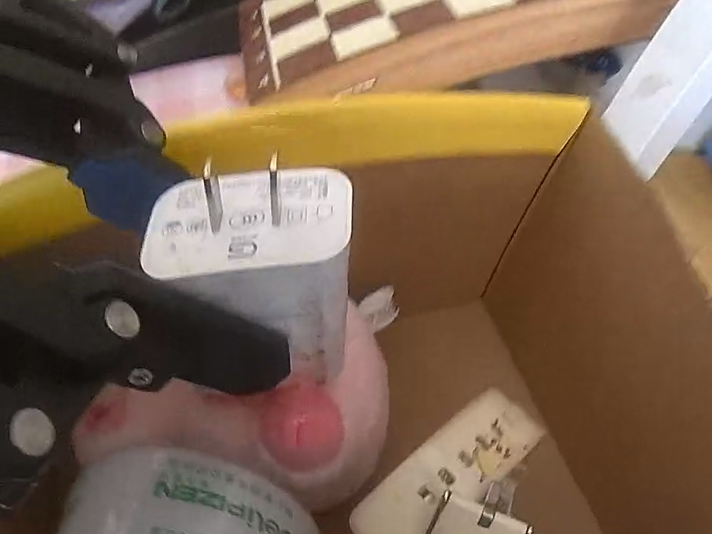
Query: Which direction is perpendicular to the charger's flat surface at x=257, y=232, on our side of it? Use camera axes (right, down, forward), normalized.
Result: [0.03, -0.60, -0.80]
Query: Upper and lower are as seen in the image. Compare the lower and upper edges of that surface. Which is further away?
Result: upper
